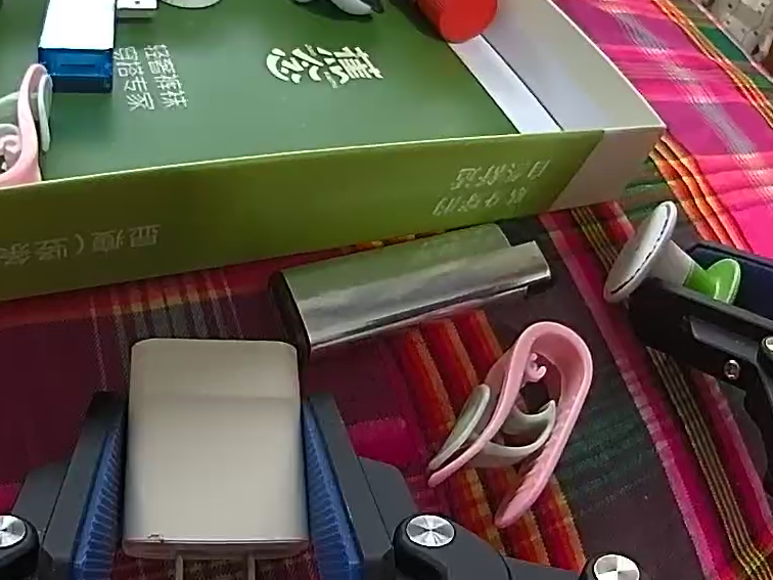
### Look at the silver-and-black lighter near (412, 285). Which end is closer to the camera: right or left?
left

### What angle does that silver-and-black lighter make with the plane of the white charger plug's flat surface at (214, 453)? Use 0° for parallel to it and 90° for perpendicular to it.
3 degrees

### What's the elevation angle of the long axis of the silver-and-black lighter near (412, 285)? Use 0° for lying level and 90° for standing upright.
0 degrees

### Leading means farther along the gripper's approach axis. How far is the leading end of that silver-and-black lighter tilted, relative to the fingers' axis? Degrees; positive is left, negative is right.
-74

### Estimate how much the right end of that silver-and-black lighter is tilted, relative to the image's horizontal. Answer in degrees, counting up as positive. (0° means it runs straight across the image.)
15

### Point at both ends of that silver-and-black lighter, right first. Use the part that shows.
(544, 248) and (278, 318)

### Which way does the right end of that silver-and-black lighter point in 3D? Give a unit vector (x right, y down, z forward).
[0.85, -0.21, 0.49]

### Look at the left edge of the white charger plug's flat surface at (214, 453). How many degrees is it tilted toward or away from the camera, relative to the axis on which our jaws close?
3 degrees toward

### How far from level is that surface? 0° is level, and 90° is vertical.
5 degrees

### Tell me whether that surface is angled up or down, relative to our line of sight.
up

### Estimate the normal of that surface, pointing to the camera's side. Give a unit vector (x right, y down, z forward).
[0.31, -0.47, -0.83]

